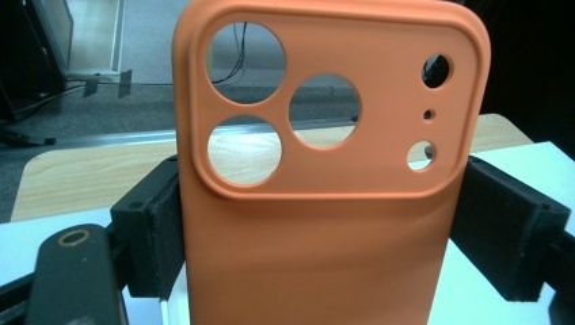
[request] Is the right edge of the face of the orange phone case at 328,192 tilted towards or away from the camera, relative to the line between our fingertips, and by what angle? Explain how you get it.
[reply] Normal (right, down, forward): (0.10, 0.31, -0.95)
Line between the fingertips: (1.00, 0.00, 0.00)
Result: 6 degrees away from the camera
